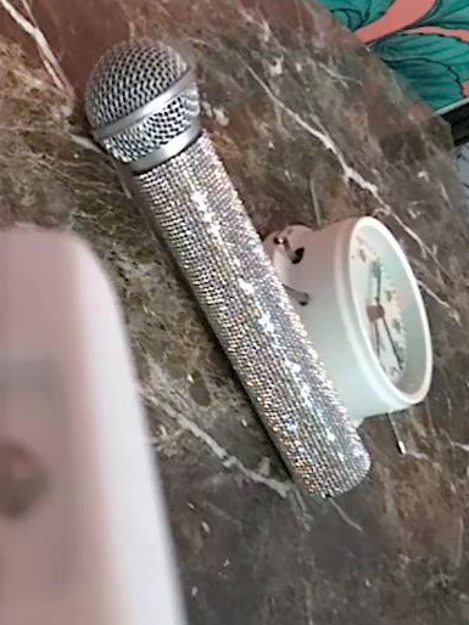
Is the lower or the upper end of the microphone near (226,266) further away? lower
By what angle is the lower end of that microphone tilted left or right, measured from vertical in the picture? 28° right
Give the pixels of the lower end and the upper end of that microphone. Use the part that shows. (345,491) and (111,50)
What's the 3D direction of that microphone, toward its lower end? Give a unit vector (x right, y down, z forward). [0.45, 0.80, 0.41]
